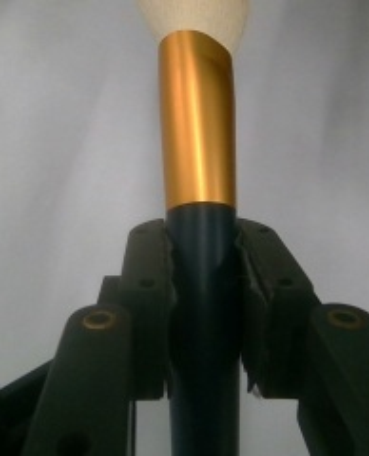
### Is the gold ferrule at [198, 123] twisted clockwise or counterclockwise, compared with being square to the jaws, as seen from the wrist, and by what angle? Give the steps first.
Ends: upper [193, 29]; lower [202, 208]
Axis, lower to upper (right, down, forward): (-0.04, -0.99, 0.12)
Fingers: (-0.06, -0.30, 0.95)
Result: CCW by 2 deg.

